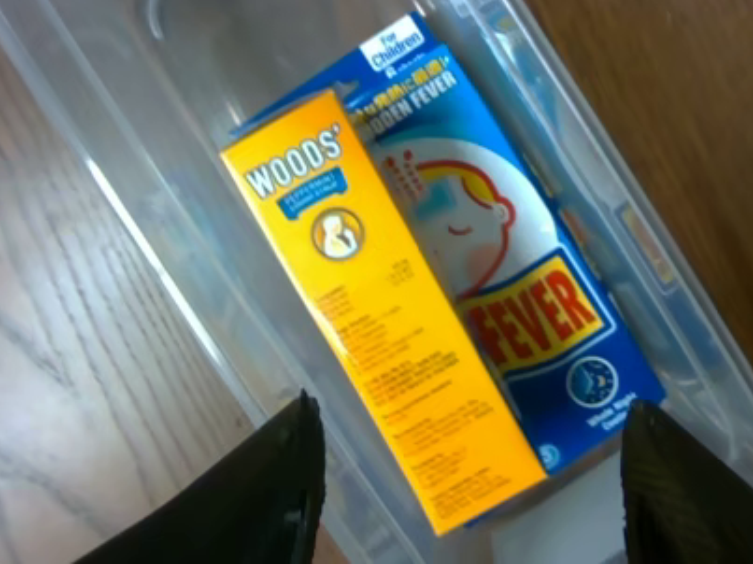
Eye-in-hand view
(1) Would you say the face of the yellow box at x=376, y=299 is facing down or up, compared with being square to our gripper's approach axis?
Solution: up
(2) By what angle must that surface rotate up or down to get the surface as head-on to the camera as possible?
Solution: turn it up by 11 degrees
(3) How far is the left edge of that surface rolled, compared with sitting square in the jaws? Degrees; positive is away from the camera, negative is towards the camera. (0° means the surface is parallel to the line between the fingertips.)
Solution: -3
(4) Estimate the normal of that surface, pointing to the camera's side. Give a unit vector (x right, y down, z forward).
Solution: (-0.10, 0.16, -0.98)
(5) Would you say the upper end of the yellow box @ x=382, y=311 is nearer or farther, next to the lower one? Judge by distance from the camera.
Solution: nearer
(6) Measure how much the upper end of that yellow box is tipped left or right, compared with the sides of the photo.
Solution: left by 30 degrees
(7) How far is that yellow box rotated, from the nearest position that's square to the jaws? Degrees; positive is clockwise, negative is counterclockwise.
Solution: -31
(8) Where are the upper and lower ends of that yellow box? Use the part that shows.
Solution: x=269, y=119 and x=498, y=509
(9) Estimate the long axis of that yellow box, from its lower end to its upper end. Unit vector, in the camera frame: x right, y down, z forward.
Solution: (-0.50, -0.86, -0.08)
